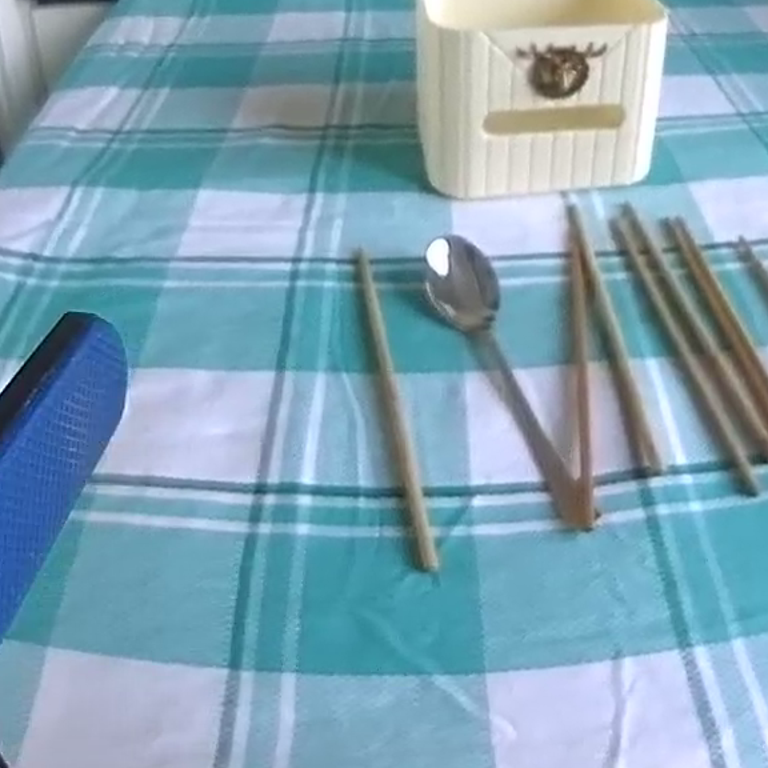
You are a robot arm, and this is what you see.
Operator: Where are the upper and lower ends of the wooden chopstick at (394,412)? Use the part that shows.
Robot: (360,249) and (431,573)
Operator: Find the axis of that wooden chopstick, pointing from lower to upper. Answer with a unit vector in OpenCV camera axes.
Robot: (-0.14, -0.71, 0.69)
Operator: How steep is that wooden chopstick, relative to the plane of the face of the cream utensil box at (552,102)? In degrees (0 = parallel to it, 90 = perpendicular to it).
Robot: 85°
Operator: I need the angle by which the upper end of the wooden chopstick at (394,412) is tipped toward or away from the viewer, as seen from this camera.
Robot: away by 44°
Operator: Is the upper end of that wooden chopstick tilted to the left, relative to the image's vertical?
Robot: yes
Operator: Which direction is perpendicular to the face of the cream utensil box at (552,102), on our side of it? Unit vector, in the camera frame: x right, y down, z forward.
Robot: (0.06, 0.73, -0.68)
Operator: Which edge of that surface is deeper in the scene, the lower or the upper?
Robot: lower
